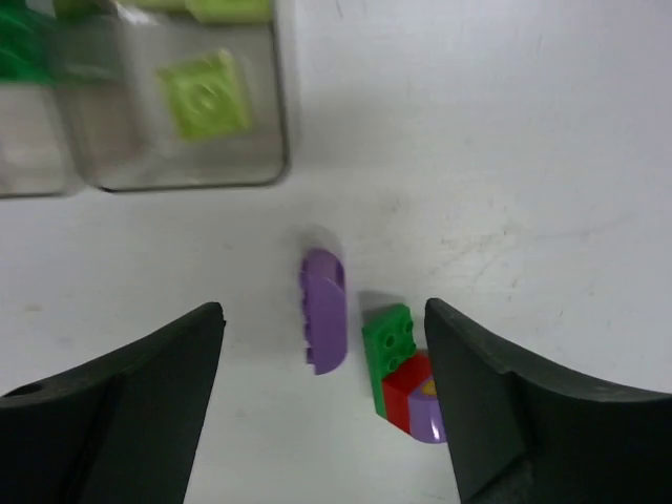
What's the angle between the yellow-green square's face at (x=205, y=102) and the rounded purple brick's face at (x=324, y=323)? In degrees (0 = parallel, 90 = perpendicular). 7 degrees
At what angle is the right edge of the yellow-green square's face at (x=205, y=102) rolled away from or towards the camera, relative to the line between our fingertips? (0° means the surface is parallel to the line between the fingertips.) 0 degrees
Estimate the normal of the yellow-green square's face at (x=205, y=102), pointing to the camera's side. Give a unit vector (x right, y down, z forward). [-0.01, 0.34, -0.94]
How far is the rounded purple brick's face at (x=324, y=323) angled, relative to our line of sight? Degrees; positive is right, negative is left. 5
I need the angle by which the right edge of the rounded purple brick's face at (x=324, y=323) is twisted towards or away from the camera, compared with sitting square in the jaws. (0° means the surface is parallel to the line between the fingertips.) 6 degrees away
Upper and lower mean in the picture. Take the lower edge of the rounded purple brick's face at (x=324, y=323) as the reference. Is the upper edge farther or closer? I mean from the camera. Closer
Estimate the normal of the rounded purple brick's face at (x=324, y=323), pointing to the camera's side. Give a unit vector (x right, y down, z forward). [0.10, 0.40, -0.91]
